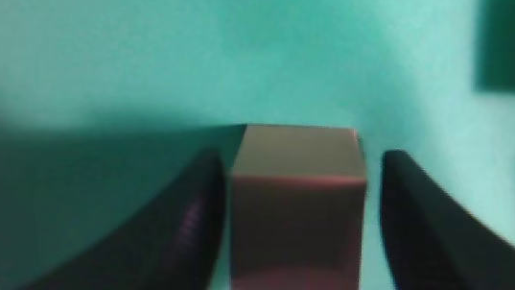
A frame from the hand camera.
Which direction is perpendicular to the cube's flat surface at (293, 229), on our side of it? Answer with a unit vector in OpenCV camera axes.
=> [-0.06, 0.43, -0.90]
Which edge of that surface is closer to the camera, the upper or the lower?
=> Upper.
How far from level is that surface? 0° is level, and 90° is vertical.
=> 5°.
